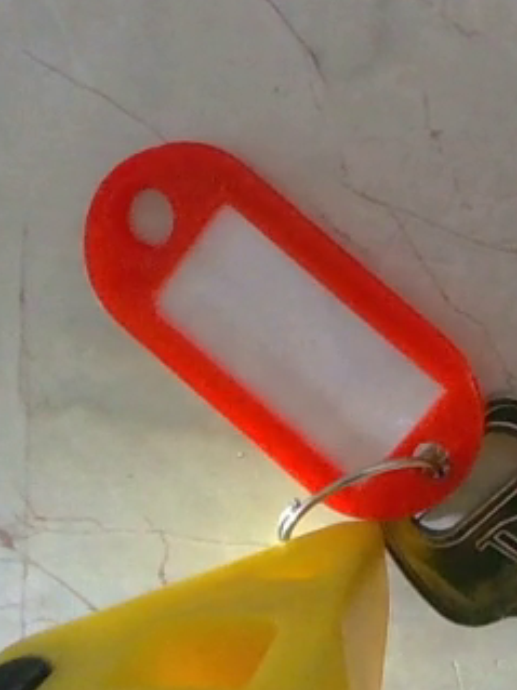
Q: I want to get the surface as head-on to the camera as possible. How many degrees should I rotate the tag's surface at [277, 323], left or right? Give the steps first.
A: Normal (right, down, forward): x=-0.34, y=0.28, z=-0.90
Result: turn it right by 20°
